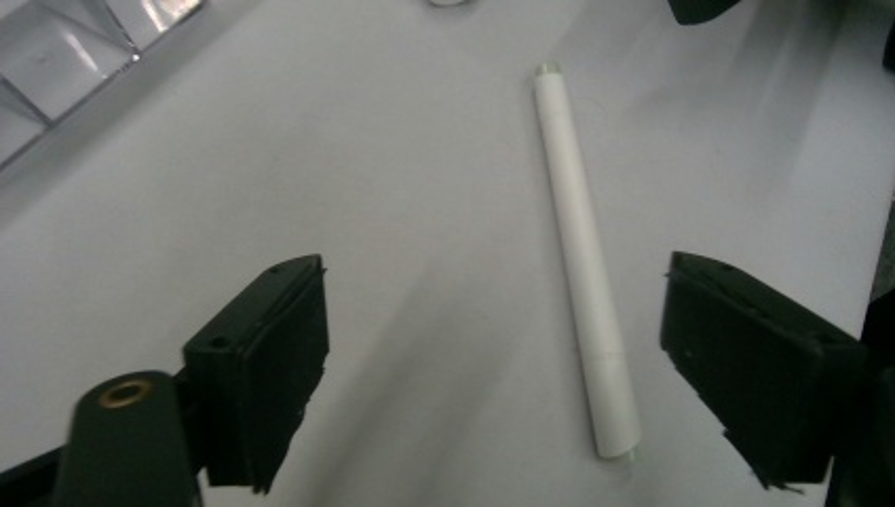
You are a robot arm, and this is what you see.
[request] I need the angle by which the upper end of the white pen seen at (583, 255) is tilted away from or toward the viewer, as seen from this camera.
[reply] 25 degrees away.
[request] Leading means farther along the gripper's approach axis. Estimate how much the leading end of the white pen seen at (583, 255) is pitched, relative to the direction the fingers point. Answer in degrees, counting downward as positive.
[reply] -49
